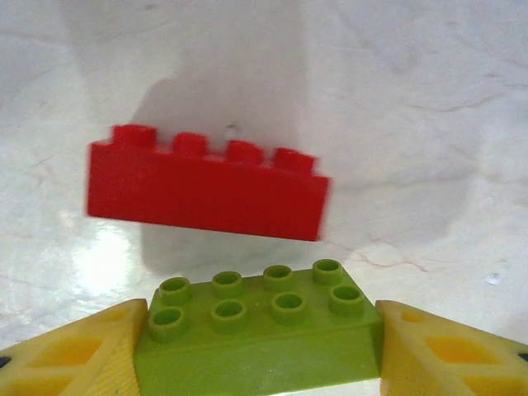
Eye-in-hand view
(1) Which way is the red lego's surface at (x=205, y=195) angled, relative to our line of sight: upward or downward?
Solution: down
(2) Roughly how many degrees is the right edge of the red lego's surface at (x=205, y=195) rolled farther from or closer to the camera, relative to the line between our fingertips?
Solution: 9 deg farther
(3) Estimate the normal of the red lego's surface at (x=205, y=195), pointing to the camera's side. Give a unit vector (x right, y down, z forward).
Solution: [0.17, 0.25, -0.95]
